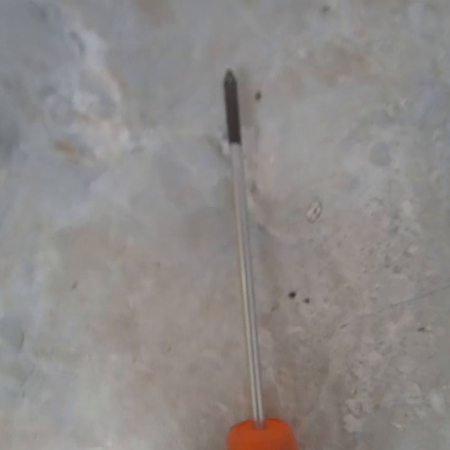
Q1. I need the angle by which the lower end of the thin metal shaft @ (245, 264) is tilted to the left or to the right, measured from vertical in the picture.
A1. 5 deg right

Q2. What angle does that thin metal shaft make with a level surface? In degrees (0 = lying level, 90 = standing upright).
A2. 2 deg

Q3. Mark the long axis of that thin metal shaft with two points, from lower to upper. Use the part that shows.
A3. (258, 428) and (229, 70)

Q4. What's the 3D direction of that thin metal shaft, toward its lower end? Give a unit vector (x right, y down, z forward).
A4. [0.08, 0.99, -0.15]

